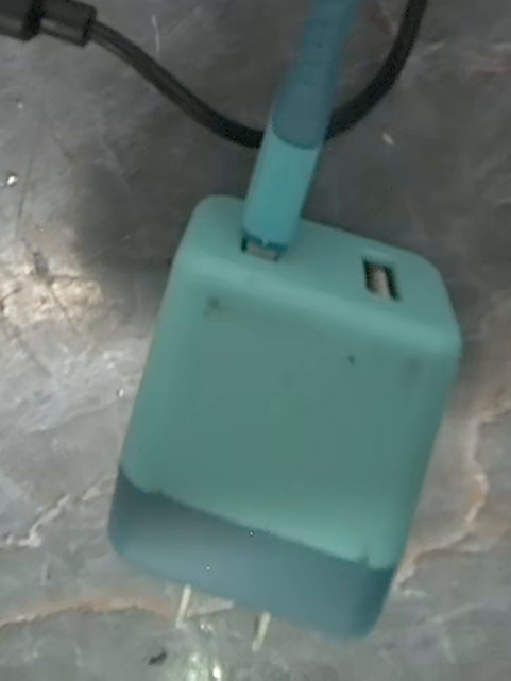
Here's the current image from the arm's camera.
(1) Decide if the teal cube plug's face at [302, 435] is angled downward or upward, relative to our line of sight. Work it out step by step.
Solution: Normal (right, down, forward): (-0.05, 0.38, -0.93)
Result: Downward.
